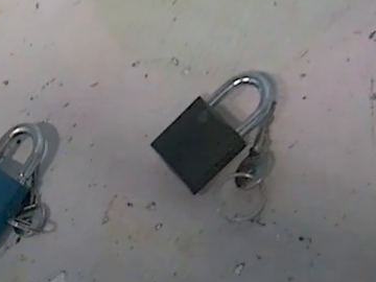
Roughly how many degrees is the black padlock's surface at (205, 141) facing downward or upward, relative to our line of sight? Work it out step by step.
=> Normal (right, down, forward): (-0.34, -0.47, -0.81)
Result: 30° up
